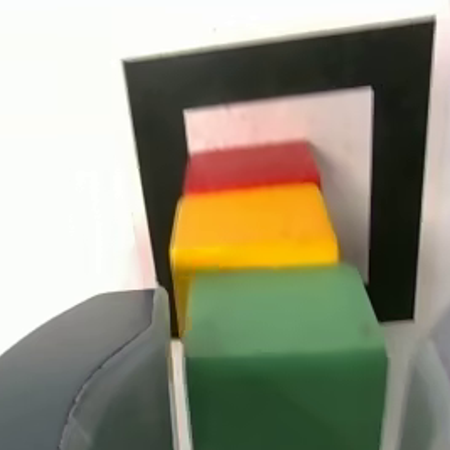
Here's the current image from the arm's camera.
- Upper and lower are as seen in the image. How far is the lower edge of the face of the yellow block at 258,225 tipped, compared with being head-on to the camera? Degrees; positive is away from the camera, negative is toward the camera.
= -67
